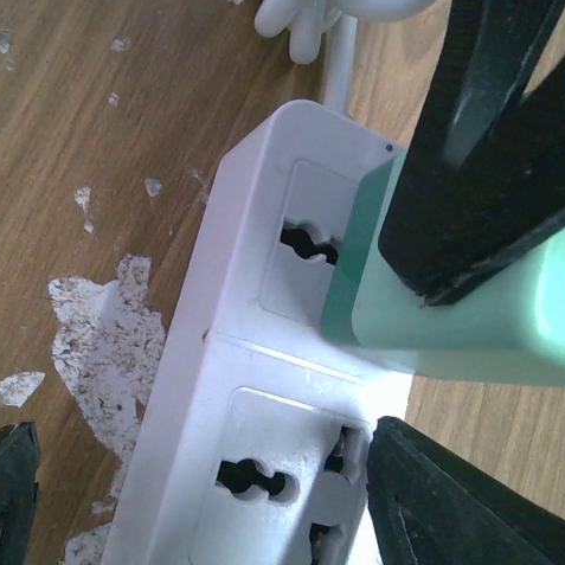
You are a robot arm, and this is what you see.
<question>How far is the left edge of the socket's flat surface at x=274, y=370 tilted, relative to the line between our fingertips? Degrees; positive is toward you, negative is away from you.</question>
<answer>18</answer>
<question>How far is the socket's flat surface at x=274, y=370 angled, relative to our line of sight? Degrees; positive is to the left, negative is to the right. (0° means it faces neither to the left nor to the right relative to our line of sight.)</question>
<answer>-27</answer>
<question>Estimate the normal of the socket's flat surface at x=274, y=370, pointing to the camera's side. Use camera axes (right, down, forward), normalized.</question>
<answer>(0.46, -0.10, -0.88)</answer>
